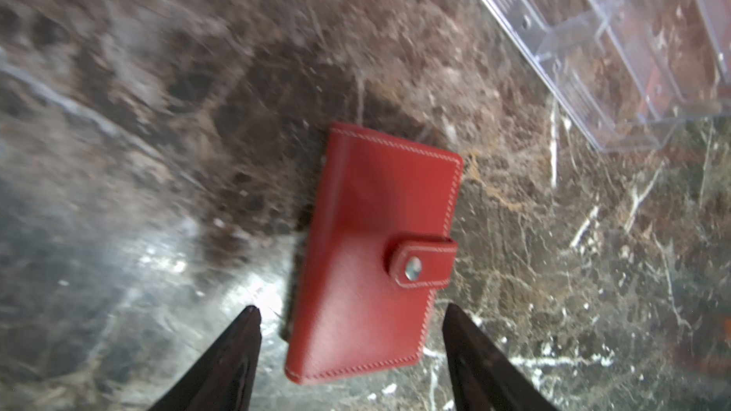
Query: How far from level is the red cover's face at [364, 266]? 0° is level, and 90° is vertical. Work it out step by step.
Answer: Normal (right, down, forward): (0.41, 0.25, -0.87)
Up: (0.40, 0.26, -0.88)
Result: 1 degree
